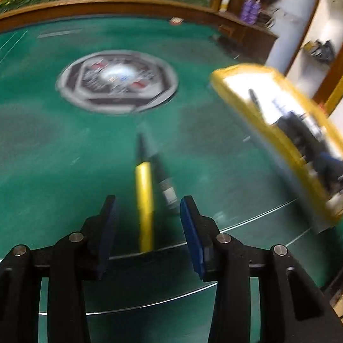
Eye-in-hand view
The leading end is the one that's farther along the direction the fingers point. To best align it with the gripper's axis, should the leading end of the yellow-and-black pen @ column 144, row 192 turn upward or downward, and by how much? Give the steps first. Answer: Ends: upper column 141, row 133; lower column 148, row 252
Axis, lower to upper (right, down, forward): (-0.13, -0.86, 0.50)
Fingers: (-0.12, -0.37, 0.92)
Result: Turn it 37° down
